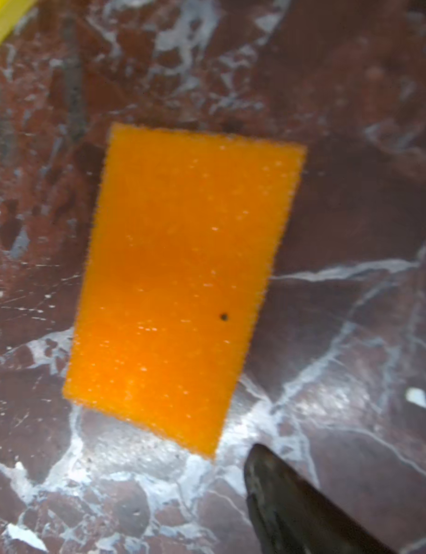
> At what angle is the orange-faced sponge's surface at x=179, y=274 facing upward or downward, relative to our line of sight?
downward by 7°
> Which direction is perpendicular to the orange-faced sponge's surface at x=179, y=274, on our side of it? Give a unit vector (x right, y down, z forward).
x=0.00, y=0.13, z=-0.99
